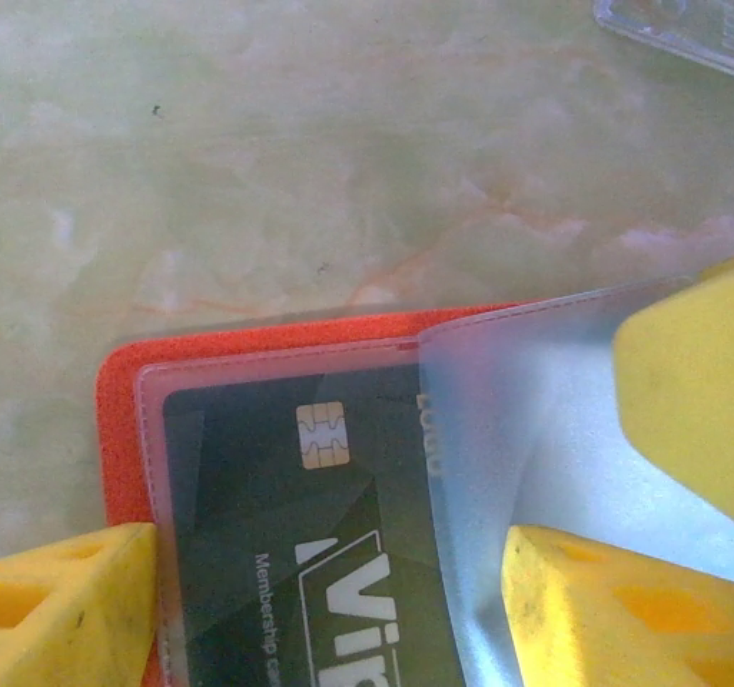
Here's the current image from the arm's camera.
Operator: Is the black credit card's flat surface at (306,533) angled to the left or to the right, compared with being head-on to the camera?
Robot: To the right
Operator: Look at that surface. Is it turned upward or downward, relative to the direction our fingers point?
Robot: Upward
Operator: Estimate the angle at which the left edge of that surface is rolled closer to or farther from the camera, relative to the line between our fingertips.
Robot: 12° closer to the camera
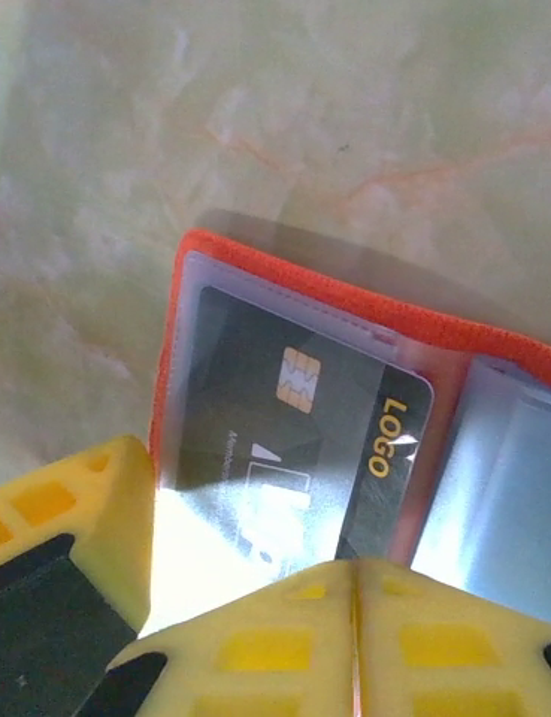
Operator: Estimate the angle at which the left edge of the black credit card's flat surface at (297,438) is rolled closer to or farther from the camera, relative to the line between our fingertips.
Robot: 32° farther from the camera
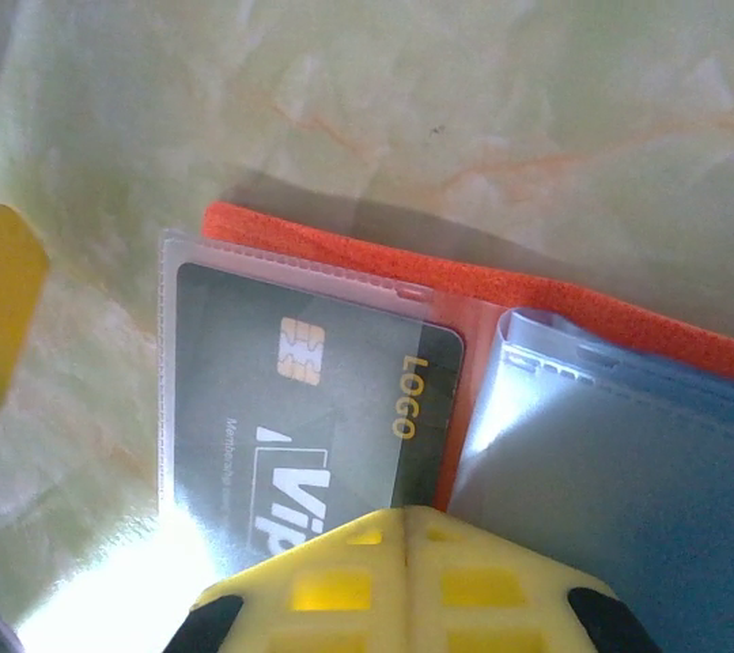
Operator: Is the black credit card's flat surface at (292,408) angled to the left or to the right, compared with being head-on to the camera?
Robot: To the left
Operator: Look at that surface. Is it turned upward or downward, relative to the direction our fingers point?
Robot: Upward
